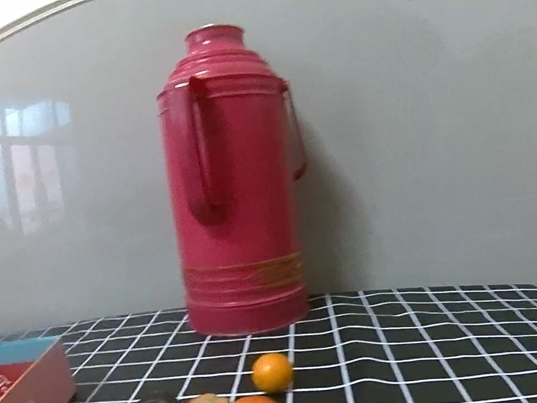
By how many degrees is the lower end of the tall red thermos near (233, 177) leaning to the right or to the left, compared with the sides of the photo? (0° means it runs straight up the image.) To the right by 5°
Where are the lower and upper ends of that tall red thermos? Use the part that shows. (248, 335) and (222, 23)
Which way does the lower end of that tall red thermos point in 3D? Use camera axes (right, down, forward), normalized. [0.07, 1.00, 0.05]
